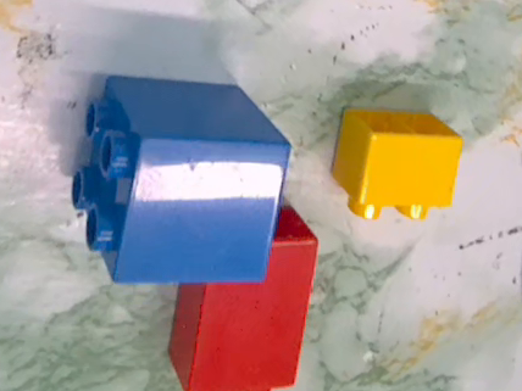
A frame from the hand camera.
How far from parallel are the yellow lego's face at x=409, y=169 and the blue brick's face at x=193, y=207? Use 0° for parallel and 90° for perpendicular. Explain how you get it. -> Normal (right, down, forward): (0.41, 0.45, -0.79)
Other normal: (0.40, 0.48, -0.78)
Result: 2 deg
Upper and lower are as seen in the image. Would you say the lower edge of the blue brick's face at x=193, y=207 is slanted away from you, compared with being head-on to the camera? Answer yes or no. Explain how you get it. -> Normal (right, down, forward): (0.40, 0.48, -0.78)
Result: yes
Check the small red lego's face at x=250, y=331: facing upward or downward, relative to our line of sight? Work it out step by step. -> Normal (right, down, forward): (0.41, 0.47, -0.78)
Result: down
